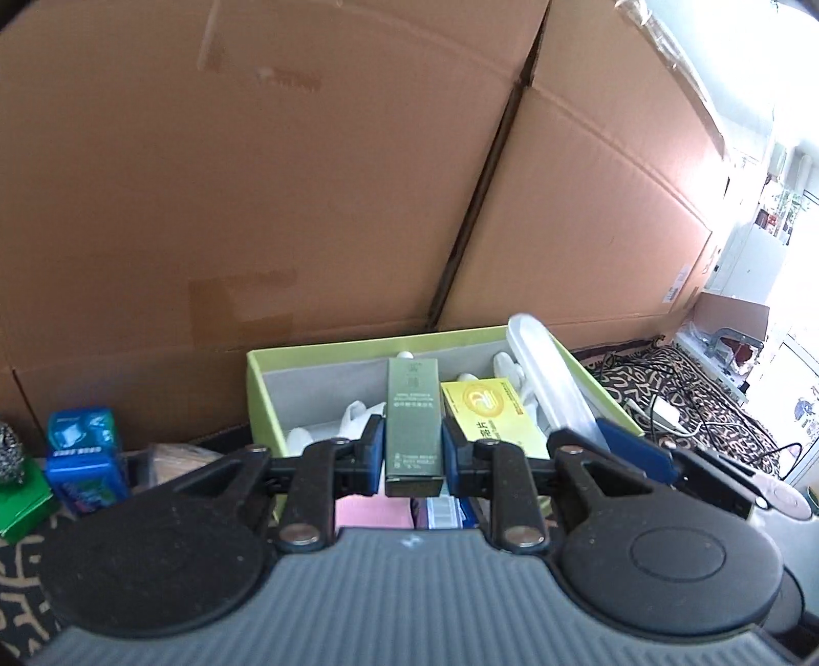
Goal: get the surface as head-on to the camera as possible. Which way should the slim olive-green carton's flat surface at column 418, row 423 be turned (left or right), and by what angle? Turn it left by 1°.
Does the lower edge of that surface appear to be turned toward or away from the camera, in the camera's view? Toward the camera.
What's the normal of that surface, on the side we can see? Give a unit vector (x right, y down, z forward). x=0.00, y=-0.79, z=-0.61
